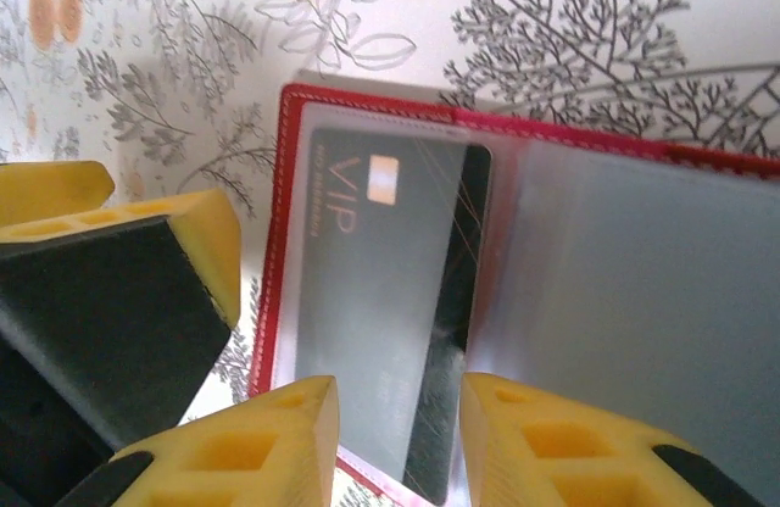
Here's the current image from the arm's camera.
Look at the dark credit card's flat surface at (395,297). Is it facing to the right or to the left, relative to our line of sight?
Left.
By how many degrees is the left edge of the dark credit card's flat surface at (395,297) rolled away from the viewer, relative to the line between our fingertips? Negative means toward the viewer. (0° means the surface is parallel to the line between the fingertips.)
37
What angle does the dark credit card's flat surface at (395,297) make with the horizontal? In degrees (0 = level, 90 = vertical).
1 deg.
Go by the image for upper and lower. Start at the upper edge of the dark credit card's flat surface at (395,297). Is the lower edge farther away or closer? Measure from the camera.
Farther away.
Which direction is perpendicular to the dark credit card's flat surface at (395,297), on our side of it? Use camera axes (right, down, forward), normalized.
[-0.61, 0.15, -0.78]
